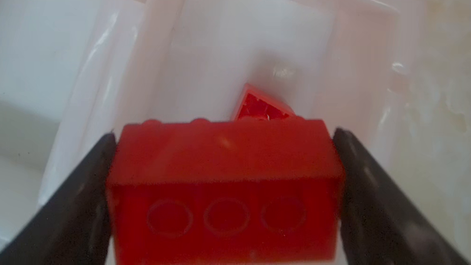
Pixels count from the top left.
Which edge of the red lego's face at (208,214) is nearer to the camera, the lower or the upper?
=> upper
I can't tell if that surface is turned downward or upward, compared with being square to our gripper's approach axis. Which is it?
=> up
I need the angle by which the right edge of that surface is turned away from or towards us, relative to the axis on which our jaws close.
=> 5° away
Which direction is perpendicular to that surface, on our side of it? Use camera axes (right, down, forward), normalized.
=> (0.13, 0.58, -0.80)
